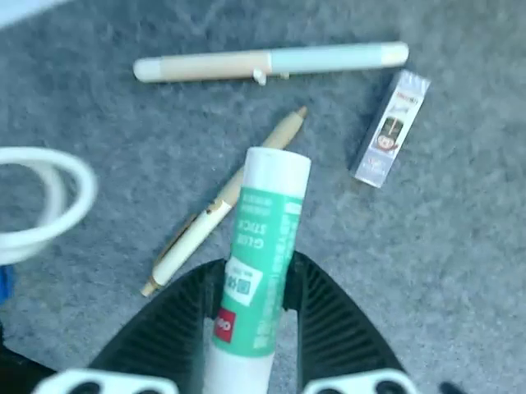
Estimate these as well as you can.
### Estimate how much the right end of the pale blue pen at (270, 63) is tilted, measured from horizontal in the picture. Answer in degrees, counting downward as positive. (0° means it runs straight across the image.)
-4

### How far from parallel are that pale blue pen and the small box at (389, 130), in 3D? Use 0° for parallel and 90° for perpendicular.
64°

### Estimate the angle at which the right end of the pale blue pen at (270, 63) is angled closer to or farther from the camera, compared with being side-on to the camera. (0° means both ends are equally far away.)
0°

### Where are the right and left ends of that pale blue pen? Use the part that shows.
(407, 52) and (134, 72)

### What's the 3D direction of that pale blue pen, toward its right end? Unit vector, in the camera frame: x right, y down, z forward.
x=1.00, y=-0.06, z=-0.04

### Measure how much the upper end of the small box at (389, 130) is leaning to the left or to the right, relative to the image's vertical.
25° right

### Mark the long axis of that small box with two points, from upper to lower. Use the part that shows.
(415, 73) and (365, 182)

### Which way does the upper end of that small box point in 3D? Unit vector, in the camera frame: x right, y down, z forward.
x=0.38, y=-0.91, z=-0.17

